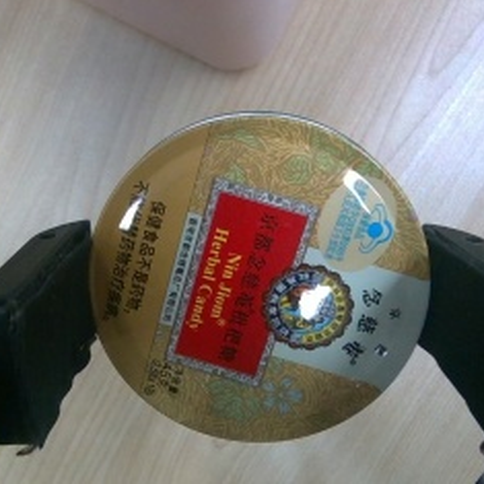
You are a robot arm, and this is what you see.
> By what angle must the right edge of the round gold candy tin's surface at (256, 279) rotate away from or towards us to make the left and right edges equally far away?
Turn it 1° towards us
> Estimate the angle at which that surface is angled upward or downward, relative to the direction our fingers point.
7° upward
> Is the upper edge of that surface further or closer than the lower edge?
Closer
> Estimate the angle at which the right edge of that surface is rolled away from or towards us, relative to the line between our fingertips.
4° towards us
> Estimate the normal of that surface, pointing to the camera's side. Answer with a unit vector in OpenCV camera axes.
(-0.01, 0.20, -0.98)
